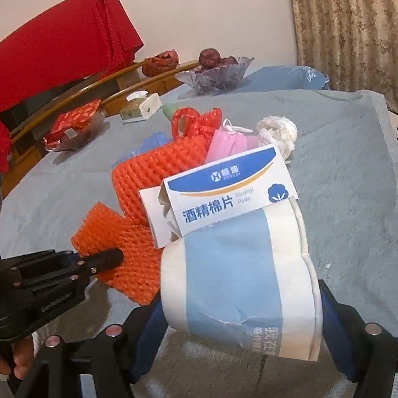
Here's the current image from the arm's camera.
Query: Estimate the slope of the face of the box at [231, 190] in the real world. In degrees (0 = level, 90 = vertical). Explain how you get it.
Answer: Normal (right, down, forward): [-0.04, -0.20, -0.98]
Up: [-0.31, -0.75, -0.58]
Result: 43 degrees
